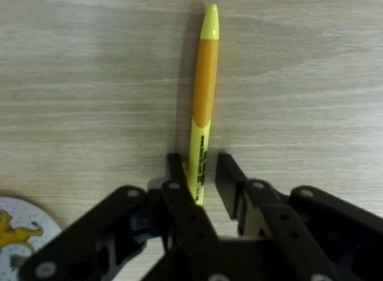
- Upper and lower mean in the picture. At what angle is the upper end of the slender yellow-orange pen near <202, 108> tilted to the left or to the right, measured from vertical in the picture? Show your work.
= Ends: upper <211, 4>; lower <194, 204>
Result: 5° right
